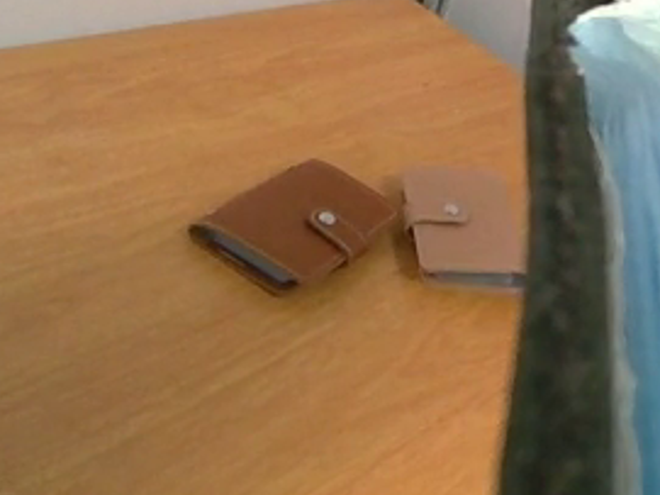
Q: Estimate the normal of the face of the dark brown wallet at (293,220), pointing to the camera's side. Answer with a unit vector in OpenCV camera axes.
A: [0.17, -0.75, -0.64]
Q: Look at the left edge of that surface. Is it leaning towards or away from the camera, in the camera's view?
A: towards
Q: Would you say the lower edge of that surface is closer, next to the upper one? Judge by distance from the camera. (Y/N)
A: Y
